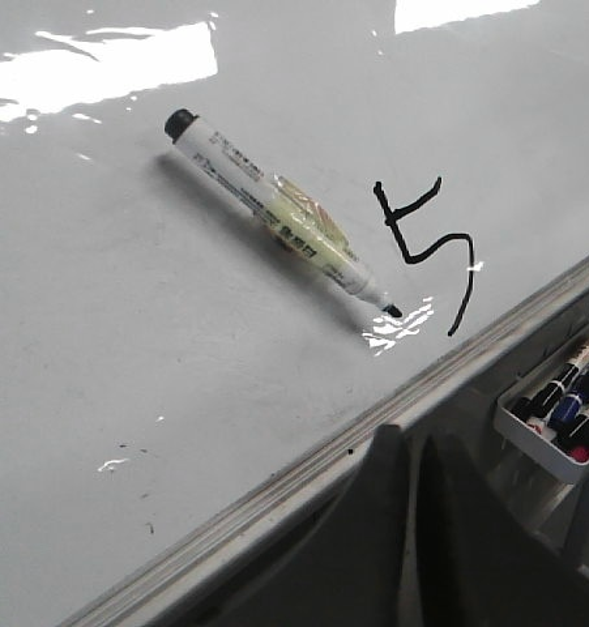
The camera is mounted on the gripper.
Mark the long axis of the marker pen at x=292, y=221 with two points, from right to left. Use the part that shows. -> x=401, y=315 and x=171, y=116
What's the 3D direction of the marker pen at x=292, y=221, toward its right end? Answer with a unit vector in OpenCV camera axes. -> (0.75, 0.61, 0.25)
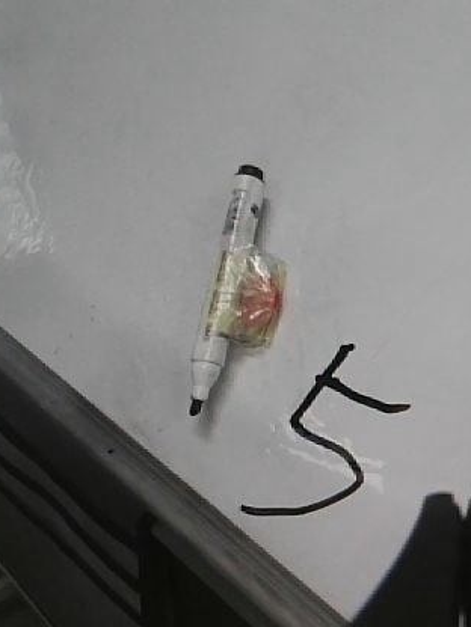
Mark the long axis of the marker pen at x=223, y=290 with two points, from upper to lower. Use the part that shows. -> x=252, y=166 and x=194, y=415
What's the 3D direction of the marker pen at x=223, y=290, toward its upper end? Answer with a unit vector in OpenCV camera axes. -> (0.21, -0.95, 0.22)
